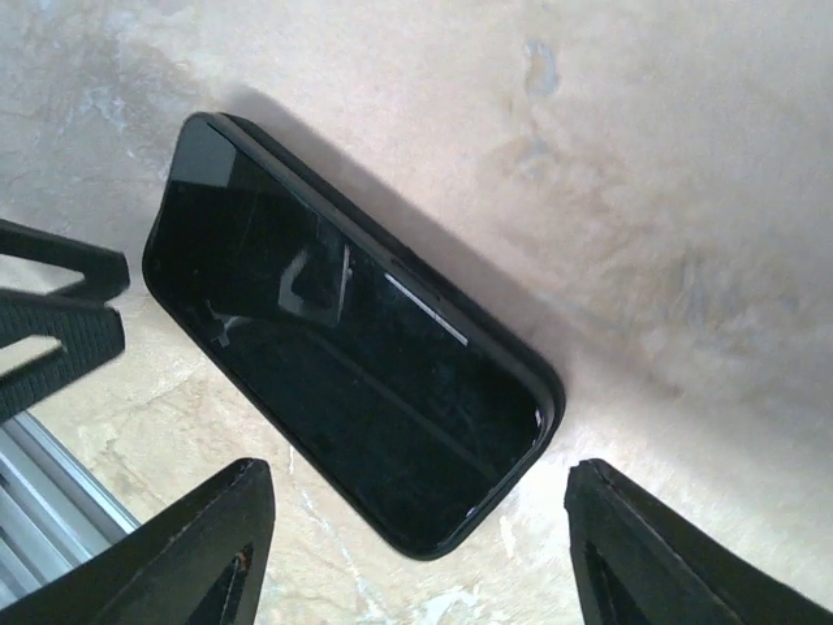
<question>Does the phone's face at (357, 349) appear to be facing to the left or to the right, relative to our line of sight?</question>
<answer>left</answer>
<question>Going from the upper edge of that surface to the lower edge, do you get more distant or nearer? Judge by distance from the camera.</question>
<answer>more distant</answer>
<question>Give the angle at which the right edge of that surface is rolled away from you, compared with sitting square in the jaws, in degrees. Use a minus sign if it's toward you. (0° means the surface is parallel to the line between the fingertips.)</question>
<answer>-25</answer>
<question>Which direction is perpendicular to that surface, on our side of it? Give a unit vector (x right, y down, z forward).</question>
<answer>(-0.44, 0.14, -0.89)</answer>
